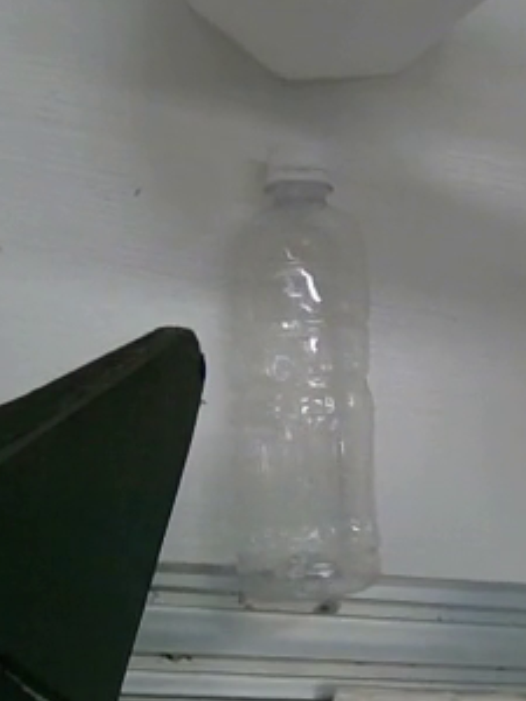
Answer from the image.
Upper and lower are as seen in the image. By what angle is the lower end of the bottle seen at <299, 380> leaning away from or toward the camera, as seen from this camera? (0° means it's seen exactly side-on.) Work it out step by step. Ends: lower <303, 612>; upper <296, 162>
Axis, upper to lower (right, down, forward): x=0.02, y=1.00, z=-0.07
Result: 2° toward
